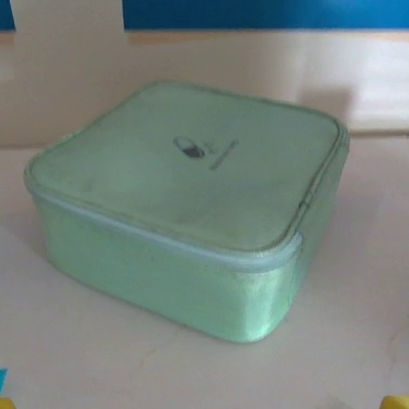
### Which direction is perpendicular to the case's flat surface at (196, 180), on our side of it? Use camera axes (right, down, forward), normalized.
[0.06, -0.81, -0.58]

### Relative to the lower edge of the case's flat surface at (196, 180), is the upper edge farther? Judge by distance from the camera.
yes

